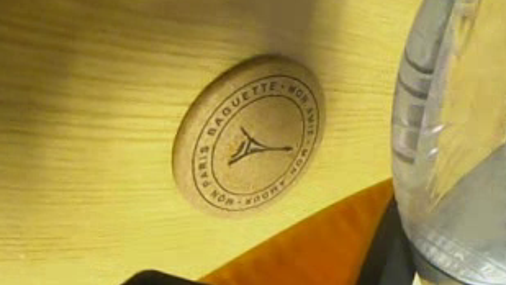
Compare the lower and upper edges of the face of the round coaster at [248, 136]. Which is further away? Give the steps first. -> Normal (right, down, forward): x=0.67, y=0.37, z=-0.65
Result: lower
